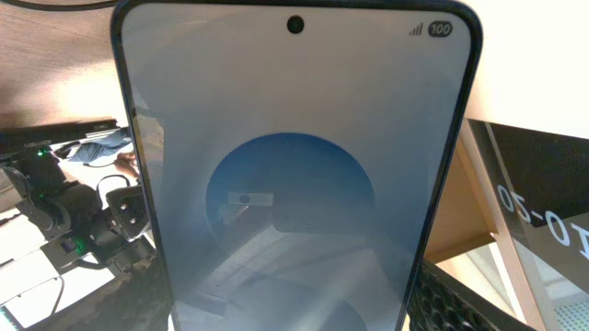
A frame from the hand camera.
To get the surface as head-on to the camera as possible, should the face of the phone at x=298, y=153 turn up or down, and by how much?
turn it 22° up

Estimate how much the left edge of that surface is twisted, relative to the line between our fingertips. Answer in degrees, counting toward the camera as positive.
-2

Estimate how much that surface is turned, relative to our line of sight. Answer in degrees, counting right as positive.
-1

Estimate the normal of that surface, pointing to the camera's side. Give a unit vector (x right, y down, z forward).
x=-0.03, y=0.42, z=-0.91

